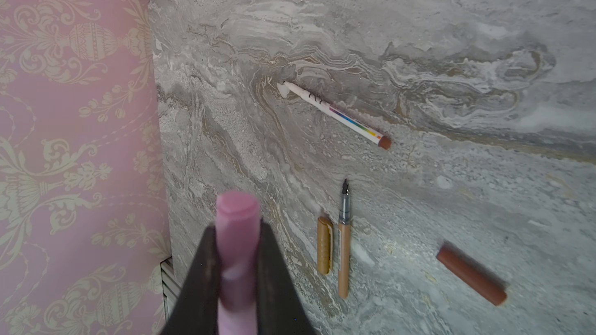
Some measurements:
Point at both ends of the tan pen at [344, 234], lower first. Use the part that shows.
[343, 298] and [346, 178]
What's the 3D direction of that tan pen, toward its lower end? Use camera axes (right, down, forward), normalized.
x=-0.03, y=0.93, z=0.37
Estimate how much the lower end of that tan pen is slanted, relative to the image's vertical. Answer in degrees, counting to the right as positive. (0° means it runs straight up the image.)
-1
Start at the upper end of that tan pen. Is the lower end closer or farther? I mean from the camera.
Farther
